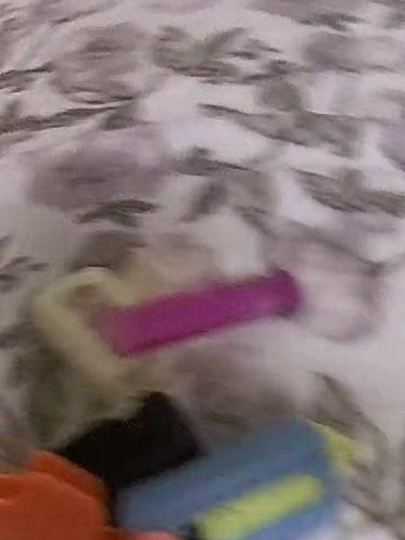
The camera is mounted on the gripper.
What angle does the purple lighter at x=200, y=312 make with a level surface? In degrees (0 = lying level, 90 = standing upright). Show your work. Ends: right x=298, y=285; left x=102, y=341
Axis, left to right (right, down, forward): [0.88, -0.20, 0.44]
Up: [-0.14, -0.61, -0.78]
Result: 20 degrees
